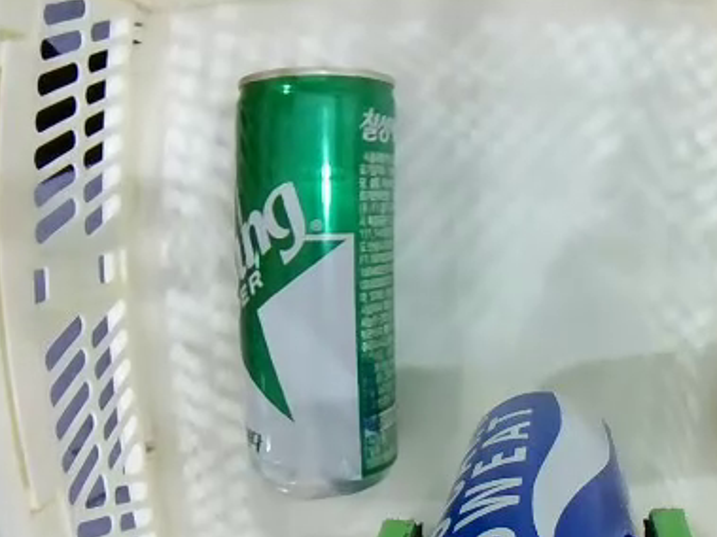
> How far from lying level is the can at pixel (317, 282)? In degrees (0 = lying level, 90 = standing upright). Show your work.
Ends: lower (325, 495); upper (322, 70)
Axis, upper to lower (right, down, forward): (0.00, 0.99, 0.16)
Up: (-0.17, 0.11, -0.98)
Result: 3 deg.
